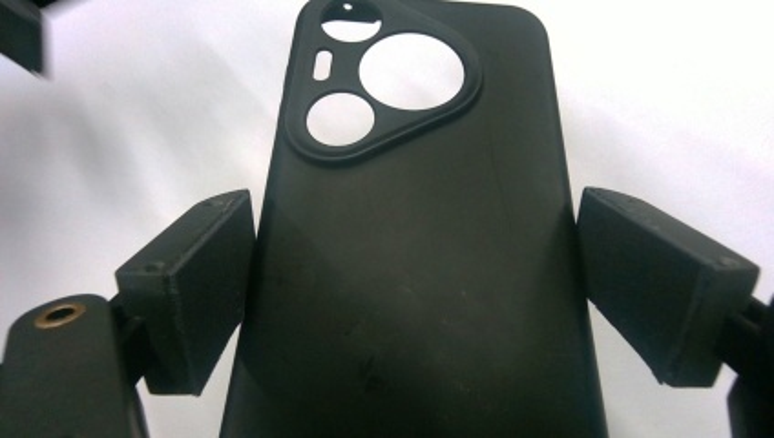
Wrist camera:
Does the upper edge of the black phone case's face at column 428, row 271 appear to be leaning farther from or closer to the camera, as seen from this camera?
Farther from the camera

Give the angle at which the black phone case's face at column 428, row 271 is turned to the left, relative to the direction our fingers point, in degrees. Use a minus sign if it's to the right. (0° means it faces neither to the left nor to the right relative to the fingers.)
-2

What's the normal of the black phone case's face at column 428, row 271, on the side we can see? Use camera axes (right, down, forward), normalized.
x=0.04, y=-0.38, z=-0.92

